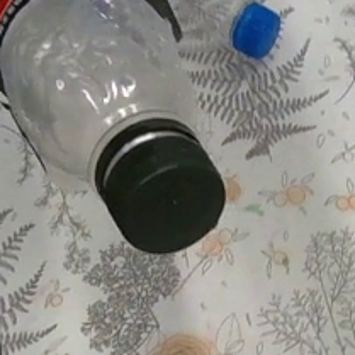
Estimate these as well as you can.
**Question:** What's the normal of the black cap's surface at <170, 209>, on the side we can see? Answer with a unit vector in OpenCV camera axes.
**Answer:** [0.31, 0.47, -0.82]

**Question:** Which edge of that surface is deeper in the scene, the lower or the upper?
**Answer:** lower

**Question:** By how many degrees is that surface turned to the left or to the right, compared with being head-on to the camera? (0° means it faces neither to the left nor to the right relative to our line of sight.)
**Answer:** 21° right

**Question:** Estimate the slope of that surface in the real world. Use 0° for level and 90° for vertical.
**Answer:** 65°

